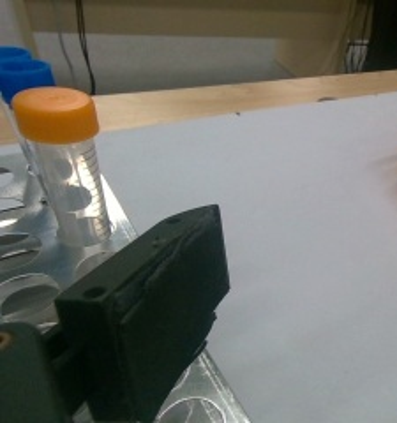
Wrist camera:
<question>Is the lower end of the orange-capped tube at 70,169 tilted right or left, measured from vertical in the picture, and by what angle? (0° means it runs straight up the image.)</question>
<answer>Right by 12°</answer>
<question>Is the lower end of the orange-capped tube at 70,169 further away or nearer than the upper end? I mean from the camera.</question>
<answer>Further away</answer>
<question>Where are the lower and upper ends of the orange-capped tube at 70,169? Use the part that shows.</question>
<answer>87,246 and 52,87</answer>
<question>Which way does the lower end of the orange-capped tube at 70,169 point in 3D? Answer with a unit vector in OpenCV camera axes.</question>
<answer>(-0.03, 0.73, 0.68)</answer>
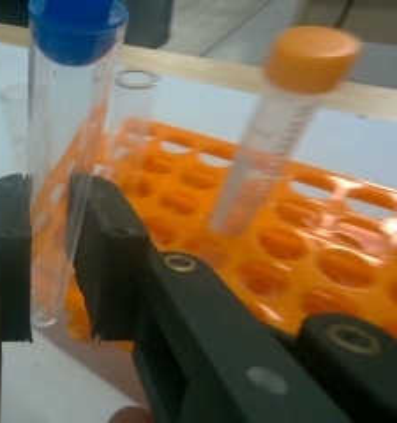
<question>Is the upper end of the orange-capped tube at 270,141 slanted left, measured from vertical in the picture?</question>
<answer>Nope</answer>
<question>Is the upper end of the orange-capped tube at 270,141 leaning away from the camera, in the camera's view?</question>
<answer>Nope</answer>
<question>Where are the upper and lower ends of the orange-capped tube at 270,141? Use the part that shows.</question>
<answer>327,27 and 223,235</answer>
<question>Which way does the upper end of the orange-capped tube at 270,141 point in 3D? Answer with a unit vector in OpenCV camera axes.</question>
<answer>(0.21, -0.62, -0.76)</answer>
